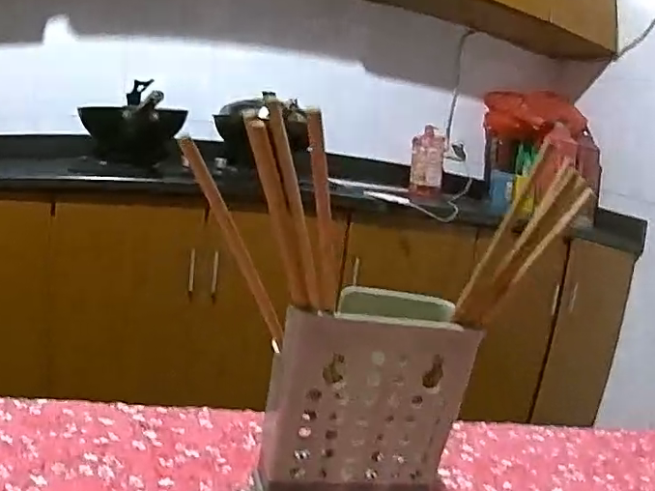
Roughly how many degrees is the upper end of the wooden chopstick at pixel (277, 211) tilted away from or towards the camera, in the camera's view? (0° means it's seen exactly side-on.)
30 degrees towards

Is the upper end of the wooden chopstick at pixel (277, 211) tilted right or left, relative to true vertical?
left

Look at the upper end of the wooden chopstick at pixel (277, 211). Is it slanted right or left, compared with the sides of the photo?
left

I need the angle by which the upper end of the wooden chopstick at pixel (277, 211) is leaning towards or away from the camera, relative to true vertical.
25 degrees towards

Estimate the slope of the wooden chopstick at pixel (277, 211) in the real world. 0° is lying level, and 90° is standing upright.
60 degrees

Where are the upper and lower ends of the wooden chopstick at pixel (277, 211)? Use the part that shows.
(252, 115) and (299, 309)

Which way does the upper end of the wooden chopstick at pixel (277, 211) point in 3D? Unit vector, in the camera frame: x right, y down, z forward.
(-0.14, -0.83, -0.54)

